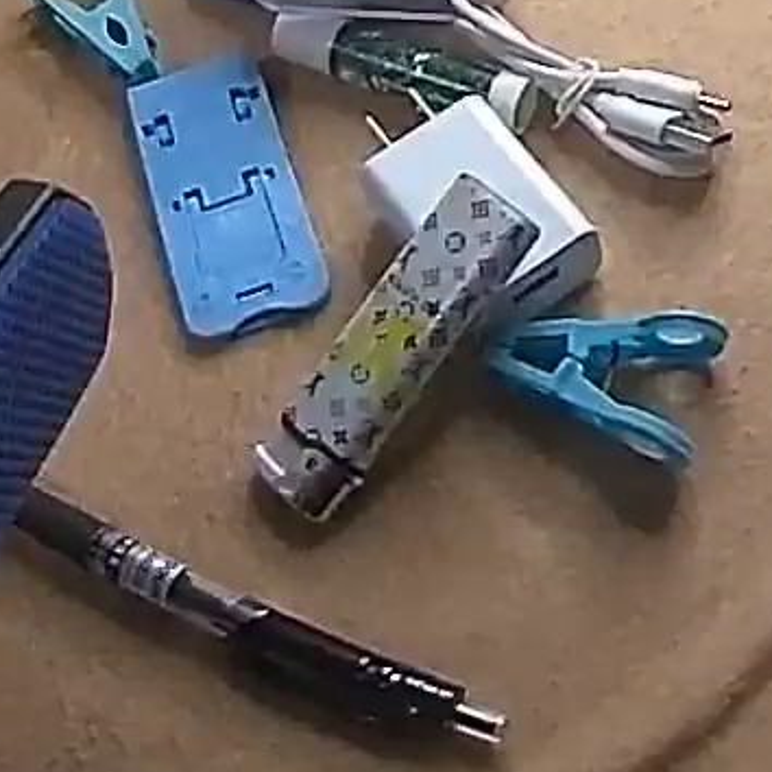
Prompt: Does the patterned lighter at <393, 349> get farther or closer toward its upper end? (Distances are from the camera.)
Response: Closer

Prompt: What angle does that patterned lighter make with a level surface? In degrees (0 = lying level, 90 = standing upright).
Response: 22 deg

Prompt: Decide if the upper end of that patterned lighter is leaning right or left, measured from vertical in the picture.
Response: Right

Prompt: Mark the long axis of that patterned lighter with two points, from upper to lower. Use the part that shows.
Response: <507, 197> and <278, 498>

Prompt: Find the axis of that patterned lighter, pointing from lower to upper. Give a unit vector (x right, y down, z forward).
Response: (0.58, -0.78, -0.22)

